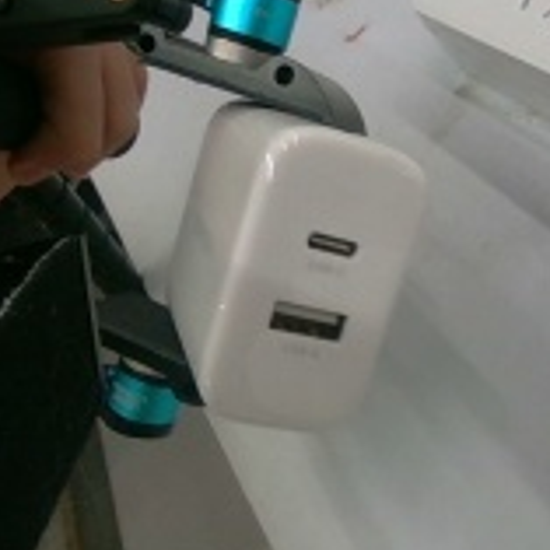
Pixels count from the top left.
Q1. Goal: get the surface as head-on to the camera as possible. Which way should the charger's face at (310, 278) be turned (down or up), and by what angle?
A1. turn it up by 15°

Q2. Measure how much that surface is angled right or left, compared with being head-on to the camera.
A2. right by 12°

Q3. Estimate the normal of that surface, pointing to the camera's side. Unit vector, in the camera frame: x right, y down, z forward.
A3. (0.16, 0.25, -0.95)

